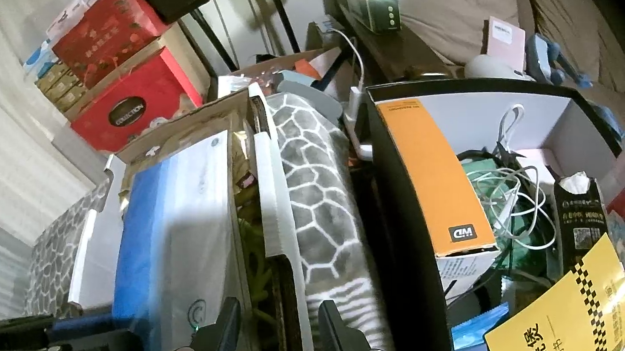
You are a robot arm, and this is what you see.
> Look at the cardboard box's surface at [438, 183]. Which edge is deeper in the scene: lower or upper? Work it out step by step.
Normal (right, down, forward): x=-0.20, y=-0.69, z=-0.69
Result: The upper edge
